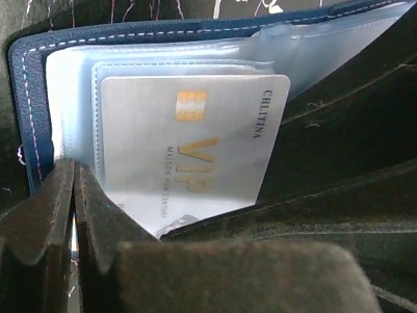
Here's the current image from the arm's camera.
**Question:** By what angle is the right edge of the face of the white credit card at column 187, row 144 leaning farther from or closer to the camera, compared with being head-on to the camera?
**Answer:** farther from the camera by 7 degrees

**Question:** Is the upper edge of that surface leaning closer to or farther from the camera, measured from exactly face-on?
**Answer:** closer to the camera

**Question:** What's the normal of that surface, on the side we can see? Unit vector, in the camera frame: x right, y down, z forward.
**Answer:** (0.12, 0.67, -0.73)

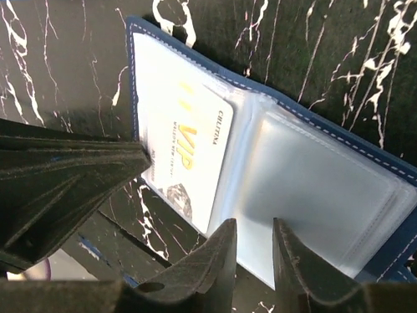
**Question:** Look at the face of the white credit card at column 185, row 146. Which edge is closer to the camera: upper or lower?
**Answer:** the upper edge

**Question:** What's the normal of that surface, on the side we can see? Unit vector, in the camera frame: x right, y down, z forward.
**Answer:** (-0.70, 0.36, -0.62)

